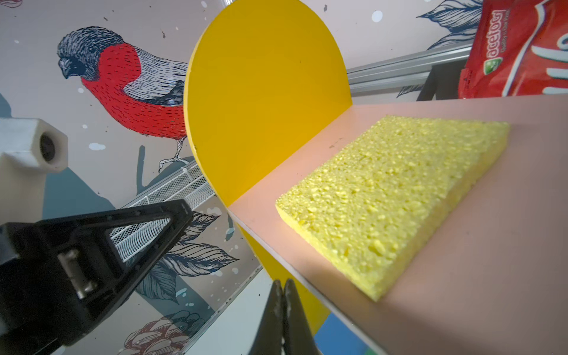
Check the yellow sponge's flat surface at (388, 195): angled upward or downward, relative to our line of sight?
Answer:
upward
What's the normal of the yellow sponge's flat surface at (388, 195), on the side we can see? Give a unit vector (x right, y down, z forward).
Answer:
(-0.35, -0.78, -0.51)
